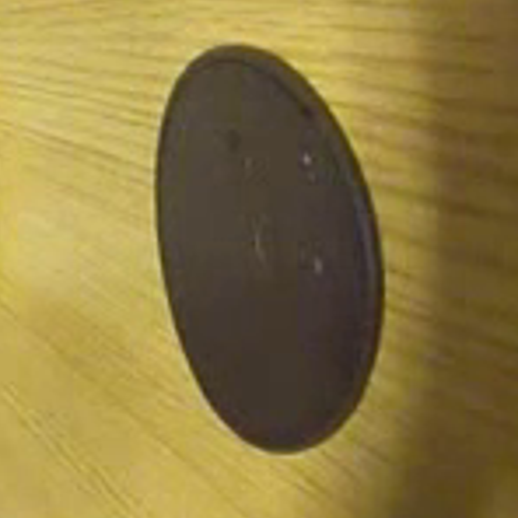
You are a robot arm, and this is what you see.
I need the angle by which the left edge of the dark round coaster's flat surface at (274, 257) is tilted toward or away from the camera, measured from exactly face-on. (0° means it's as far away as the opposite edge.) 59° away from the camera
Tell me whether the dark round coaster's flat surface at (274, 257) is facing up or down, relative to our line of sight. down
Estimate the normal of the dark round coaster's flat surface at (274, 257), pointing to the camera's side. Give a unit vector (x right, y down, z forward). [-0.85, 0.15, -0.50]
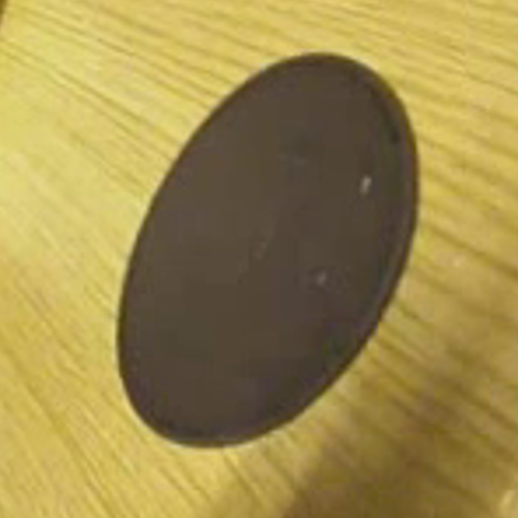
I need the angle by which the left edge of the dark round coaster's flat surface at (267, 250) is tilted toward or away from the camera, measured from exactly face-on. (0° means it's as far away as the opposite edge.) 50° away from the camera
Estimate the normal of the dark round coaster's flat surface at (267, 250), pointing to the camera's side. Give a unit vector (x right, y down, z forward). [-0.73, -0.34, -0.60]
